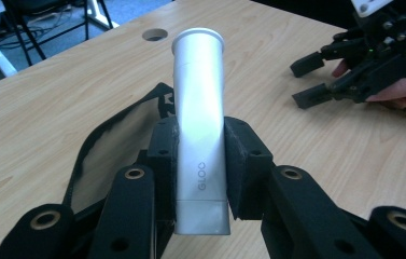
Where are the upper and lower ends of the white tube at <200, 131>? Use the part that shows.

<195, 28> and <204, 234>

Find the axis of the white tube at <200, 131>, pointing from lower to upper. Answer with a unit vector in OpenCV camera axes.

(-0.04, -0.94, 0.35)

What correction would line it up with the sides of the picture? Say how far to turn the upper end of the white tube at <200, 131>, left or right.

turn it right by 2°

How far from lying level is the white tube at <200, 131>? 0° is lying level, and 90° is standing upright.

19°

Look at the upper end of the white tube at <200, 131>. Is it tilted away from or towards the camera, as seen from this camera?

away

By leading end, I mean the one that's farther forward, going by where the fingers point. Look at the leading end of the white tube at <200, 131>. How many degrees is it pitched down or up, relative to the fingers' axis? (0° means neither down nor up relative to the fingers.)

up by 52°

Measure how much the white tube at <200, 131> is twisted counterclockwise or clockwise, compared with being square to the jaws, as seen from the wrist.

0°

